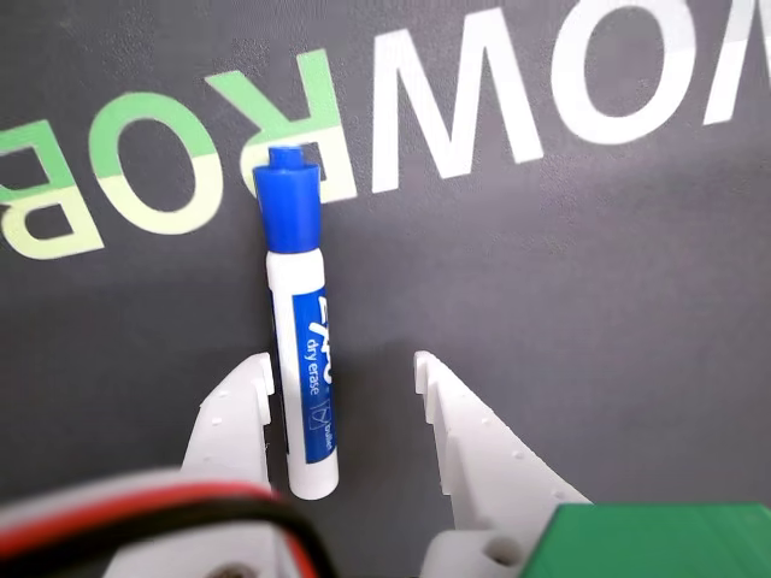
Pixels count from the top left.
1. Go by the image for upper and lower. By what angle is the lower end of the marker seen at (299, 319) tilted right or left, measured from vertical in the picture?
Right by 5°
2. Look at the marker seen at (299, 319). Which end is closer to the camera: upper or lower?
The upper end
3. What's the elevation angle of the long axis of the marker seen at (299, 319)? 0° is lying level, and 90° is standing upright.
1°
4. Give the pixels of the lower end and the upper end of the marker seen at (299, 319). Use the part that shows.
(315, 499) and (282, 146)
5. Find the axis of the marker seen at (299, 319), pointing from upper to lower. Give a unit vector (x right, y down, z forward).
[0.01, 0.93, 0.36]
